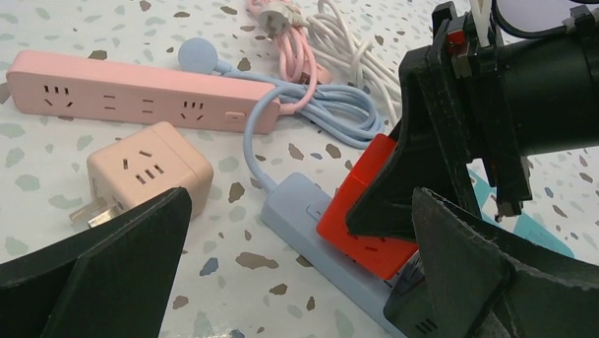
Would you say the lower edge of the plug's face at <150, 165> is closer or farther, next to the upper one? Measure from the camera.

closer

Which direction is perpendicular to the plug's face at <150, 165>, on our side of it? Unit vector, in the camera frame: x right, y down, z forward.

(0.29, -0.57, -0.77)

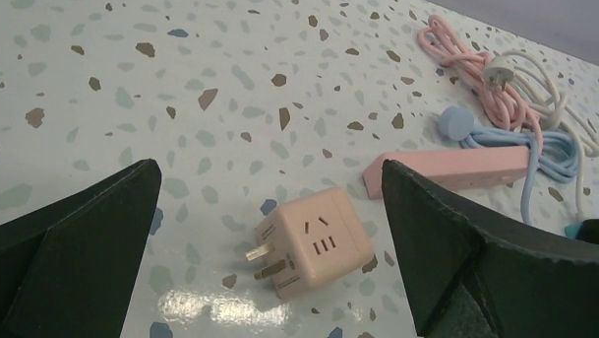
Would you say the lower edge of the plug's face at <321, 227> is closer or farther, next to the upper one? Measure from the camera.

closer

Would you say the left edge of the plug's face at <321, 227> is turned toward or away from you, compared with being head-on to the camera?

toward

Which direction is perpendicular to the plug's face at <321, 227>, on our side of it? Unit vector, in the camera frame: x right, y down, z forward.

(0.37, -0.41, -0.83)

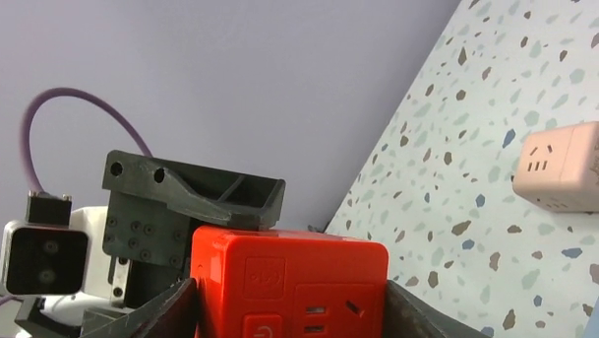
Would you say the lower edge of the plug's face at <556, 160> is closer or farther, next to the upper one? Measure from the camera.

closer

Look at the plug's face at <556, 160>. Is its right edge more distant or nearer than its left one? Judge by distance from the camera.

nearer

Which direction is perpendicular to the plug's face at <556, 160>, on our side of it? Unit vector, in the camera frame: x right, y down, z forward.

(-0.87, -0.36, -0.34)

